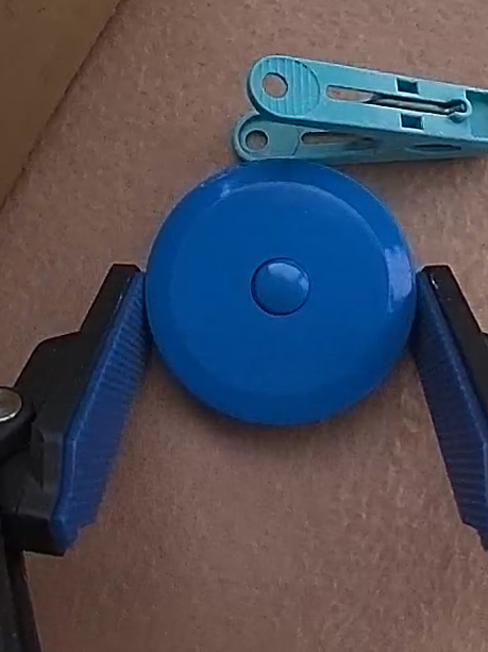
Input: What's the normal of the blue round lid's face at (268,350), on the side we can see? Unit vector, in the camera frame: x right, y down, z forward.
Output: [-0.10, -0.01, -1.00]
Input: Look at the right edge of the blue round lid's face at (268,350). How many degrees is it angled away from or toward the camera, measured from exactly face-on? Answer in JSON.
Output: {"direction": "toward", "degrees": 3}
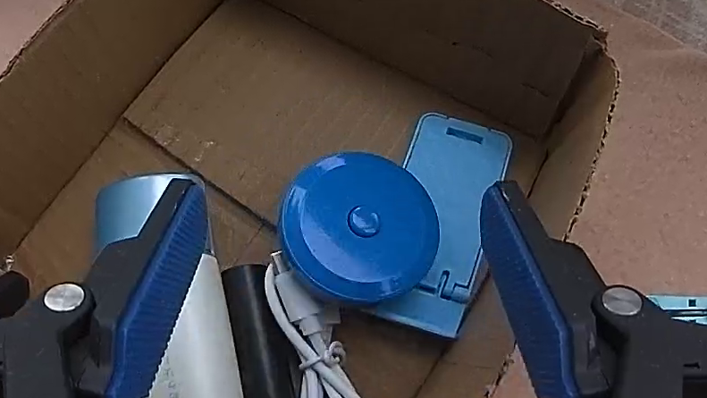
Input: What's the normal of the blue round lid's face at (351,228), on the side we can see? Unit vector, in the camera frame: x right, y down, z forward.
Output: [0.05, -0.33, -0.94]
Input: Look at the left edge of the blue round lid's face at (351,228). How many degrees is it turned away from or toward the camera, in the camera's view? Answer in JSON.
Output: {"direction": "toward", "degrees": 3}
